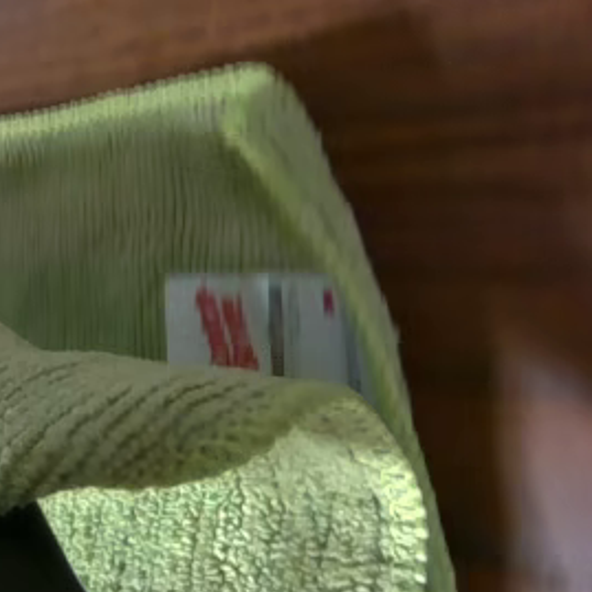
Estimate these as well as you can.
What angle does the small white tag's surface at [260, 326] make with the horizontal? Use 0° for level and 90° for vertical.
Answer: 5 degrees
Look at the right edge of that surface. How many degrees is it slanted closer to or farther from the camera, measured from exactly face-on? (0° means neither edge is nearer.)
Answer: closer by 26 degrees
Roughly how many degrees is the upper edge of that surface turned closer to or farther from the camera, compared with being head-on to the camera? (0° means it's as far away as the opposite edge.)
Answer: 0 degrees
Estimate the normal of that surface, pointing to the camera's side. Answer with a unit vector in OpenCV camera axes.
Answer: [-0.40, -0.03, -0.91]
